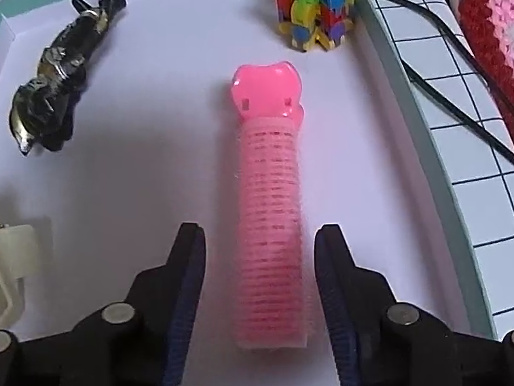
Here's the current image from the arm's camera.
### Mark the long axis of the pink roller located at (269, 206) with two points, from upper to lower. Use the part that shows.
(266, 61) and (271, 349)

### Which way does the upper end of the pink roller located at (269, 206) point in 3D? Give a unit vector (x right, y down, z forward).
(0.00, -0.92, 0.40)

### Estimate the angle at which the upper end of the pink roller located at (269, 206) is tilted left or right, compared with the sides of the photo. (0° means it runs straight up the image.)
left by 1°

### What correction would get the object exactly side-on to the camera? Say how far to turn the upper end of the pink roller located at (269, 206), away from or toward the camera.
turn it toward the camera by 24°

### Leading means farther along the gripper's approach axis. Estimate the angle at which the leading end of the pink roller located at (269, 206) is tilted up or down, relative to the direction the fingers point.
up by 43°

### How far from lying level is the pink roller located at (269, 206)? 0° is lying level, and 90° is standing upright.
3°

